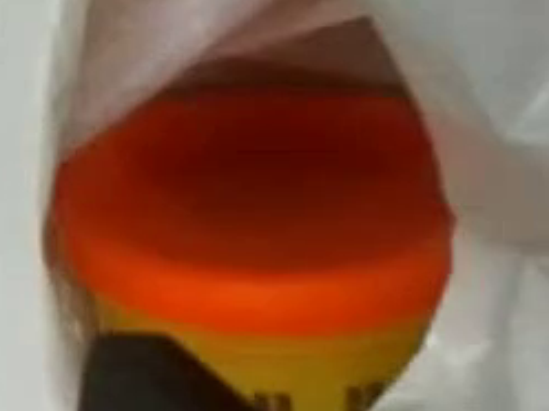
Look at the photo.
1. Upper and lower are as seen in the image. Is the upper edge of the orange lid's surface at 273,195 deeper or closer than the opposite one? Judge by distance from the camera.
Deeper.
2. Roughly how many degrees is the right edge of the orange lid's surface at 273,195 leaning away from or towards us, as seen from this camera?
2° towards.
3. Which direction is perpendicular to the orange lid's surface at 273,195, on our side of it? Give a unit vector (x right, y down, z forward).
x=-0.02, y=-0.82, z=-0.58
